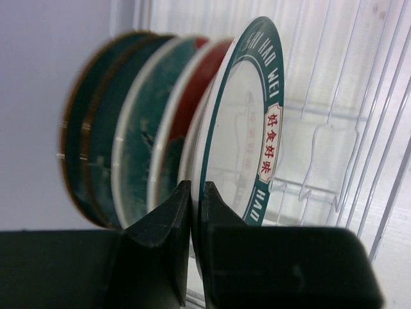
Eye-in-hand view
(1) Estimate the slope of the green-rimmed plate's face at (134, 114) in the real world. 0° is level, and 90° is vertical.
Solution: 77 degrees
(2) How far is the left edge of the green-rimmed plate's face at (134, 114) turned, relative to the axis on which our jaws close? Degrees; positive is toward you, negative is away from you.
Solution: 57
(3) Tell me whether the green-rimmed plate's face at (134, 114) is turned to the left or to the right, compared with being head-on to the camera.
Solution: right
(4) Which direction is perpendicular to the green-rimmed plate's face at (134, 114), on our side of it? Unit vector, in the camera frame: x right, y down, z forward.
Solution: (0.83, 0.19, -0.53)
